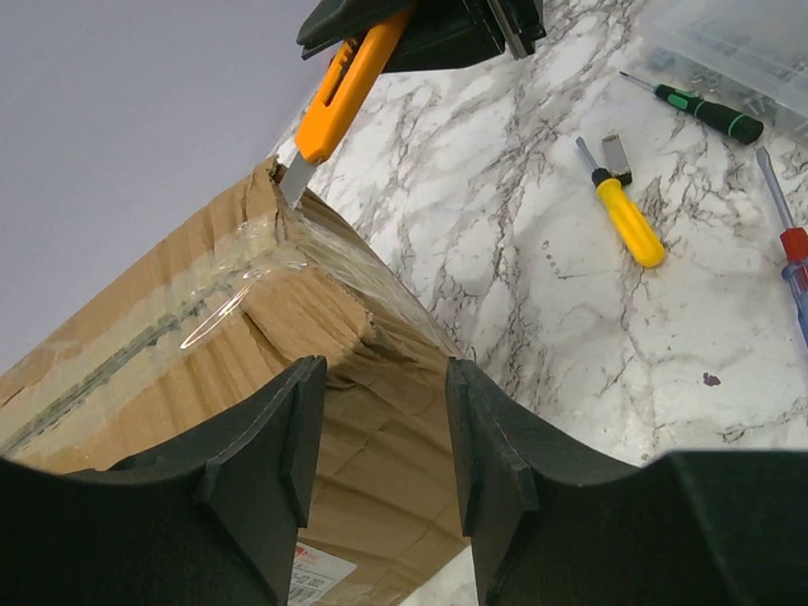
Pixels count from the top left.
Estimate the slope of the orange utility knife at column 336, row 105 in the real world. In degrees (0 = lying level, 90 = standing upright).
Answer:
13°
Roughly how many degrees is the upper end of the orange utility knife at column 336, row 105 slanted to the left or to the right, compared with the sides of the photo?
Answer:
30° right
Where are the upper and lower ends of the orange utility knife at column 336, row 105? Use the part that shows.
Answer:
column 398, row 0 and column 281, row 200
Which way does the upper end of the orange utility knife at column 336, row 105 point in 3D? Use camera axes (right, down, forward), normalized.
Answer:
(0.51, -0.86, -0.01)
